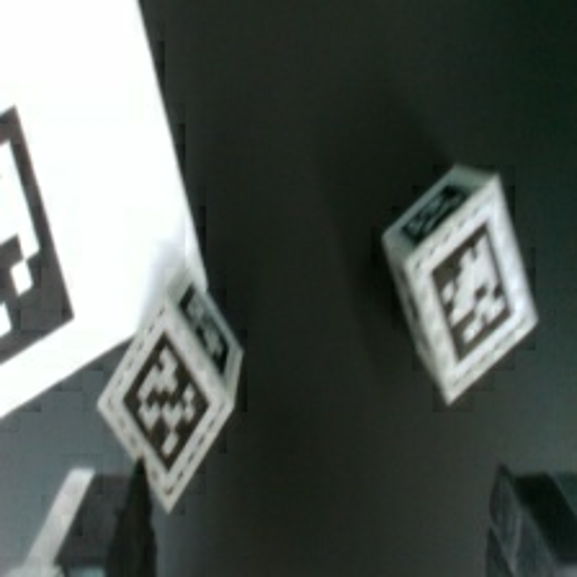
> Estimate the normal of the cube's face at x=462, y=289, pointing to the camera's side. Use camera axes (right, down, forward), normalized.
[-0.01, 0.22, -0.98]
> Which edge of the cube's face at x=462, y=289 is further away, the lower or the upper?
the lower edge
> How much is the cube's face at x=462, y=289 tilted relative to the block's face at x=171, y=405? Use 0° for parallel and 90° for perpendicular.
1 degree
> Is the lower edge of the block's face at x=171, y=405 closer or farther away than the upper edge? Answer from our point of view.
farther away
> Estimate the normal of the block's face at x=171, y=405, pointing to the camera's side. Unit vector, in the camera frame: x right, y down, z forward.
[0.00, 0.21, -0.98]
